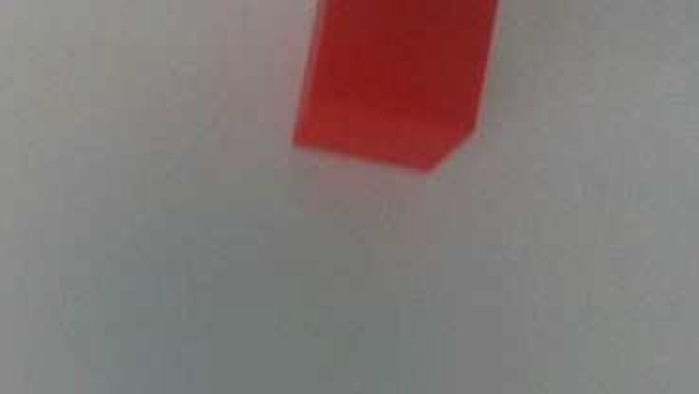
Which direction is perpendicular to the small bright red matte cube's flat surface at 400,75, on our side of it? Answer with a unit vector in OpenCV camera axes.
x=0.14, y=-0.11, z=-0.98
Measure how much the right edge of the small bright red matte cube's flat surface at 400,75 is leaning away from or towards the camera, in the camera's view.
11 degrees away from the camera
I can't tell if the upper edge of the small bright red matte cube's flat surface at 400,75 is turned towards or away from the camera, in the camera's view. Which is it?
Away from the camera
